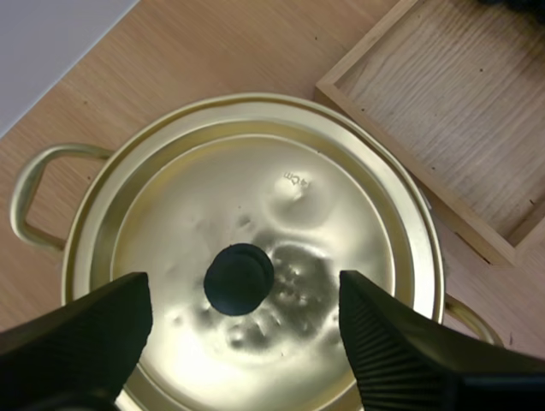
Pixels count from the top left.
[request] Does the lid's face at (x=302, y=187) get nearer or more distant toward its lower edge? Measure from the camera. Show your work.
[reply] Normal (right, down, forward): [-0.08, -0.12, -0.99]
Result: nearer
